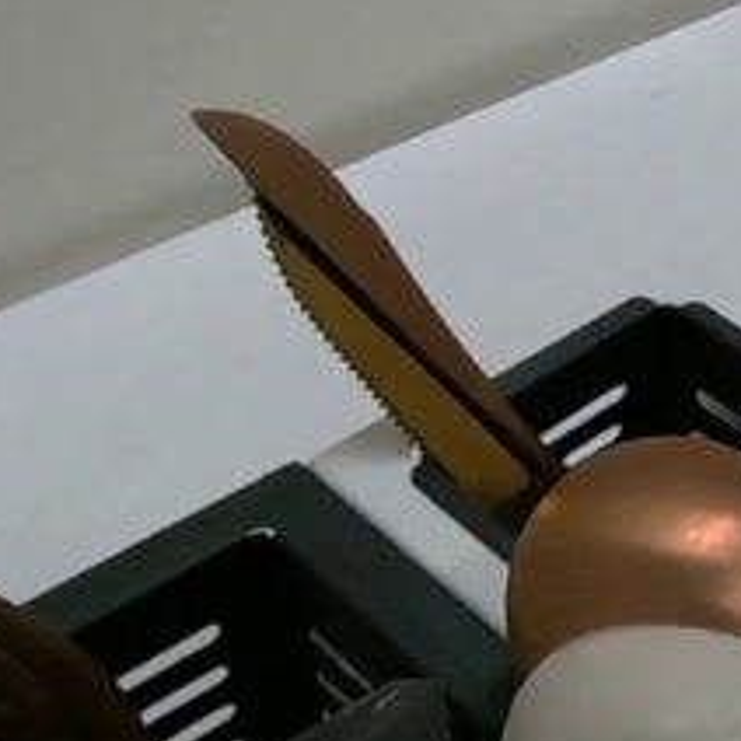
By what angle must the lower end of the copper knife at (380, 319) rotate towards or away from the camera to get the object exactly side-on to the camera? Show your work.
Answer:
Ends: lower (530, 519); upper (215, 98)
Axis, upper to lower (right, down, forward): (0.56, 0.75, 0.35)
Result: turn it 20 deg towards the camera
